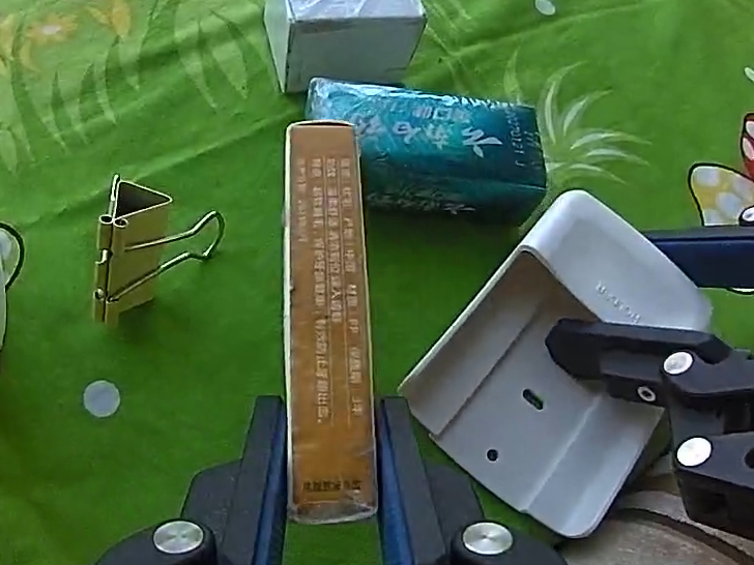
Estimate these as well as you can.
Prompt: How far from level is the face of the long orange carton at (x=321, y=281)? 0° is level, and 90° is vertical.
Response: 8 deg

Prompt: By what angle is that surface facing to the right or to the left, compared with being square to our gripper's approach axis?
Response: 1 deg to the left

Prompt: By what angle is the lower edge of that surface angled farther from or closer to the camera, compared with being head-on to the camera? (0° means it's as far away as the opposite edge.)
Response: 22 deg closer to the camera

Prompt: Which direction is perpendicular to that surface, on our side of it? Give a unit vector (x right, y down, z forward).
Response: x=0.07, y=-0.38, z=-0.92

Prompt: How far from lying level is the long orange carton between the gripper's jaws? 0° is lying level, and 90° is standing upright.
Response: 2 deg

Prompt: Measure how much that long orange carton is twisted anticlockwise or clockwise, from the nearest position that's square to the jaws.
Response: 1 deg anticlockwise

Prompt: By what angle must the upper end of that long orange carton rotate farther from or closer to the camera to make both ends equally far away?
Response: turn it 22 deg closer to the camera

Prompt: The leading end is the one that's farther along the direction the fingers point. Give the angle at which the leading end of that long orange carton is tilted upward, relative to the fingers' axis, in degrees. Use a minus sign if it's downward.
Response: 48

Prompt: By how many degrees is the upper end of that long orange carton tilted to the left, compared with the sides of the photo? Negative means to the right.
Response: 1

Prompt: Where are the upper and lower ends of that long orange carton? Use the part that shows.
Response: (x=323, y=120) and (x=331, y=523)

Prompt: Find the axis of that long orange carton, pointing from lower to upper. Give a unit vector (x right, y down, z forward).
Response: x=-0.05, y=-0.92, z=0.39

